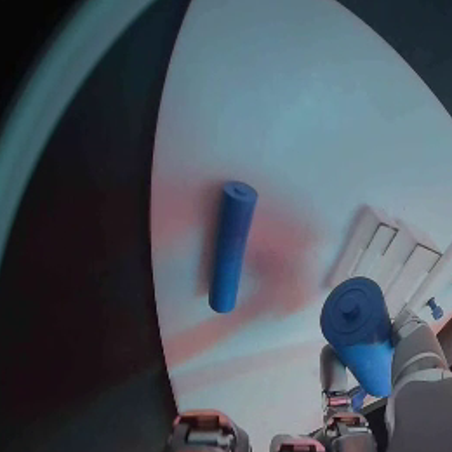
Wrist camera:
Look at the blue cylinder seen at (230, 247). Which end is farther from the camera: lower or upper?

lower

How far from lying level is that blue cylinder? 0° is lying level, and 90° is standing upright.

0 degrees

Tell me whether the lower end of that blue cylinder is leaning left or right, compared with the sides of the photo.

left

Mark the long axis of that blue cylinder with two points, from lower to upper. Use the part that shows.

(223, 312) and (243, 182)

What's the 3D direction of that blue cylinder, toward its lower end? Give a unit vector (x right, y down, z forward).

[-0.14, 0.87, 0.48]

